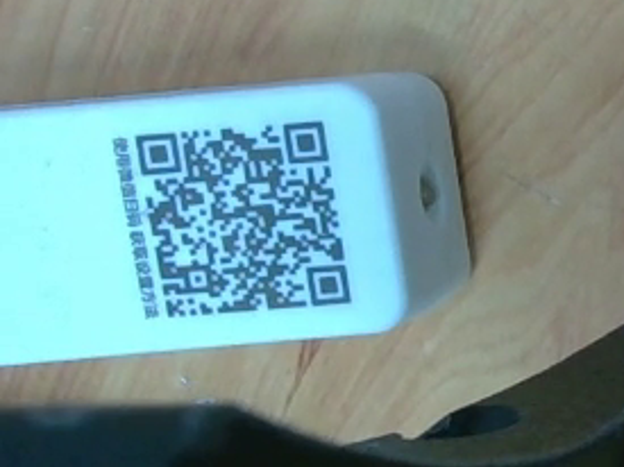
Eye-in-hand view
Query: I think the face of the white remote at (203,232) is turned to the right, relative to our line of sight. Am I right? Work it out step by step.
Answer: Normal (right, down, forward): [-0.54, 0.22, -0.81]
Result: No.
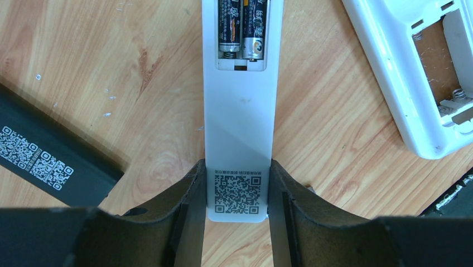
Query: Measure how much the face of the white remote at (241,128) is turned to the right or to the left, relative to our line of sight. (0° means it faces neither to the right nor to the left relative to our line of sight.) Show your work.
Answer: Normal (right, down, forward): [-0.03, 0.33, -0.94]
Result: To the left by 1°.
